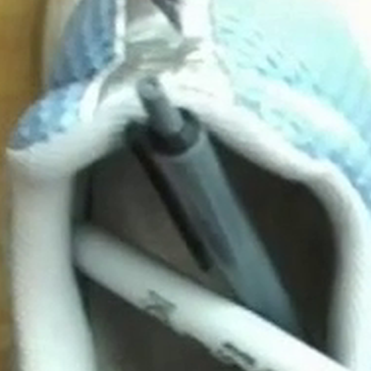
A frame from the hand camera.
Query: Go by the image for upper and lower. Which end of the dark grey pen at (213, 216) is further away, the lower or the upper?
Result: the lower end
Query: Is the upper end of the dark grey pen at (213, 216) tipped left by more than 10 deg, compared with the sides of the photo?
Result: yes
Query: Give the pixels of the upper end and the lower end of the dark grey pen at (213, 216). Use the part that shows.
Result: (136, 84) and (288, 342)
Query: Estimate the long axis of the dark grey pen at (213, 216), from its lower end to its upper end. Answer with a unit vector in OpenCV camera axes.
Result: [-0.35, -0.60, -0.72]
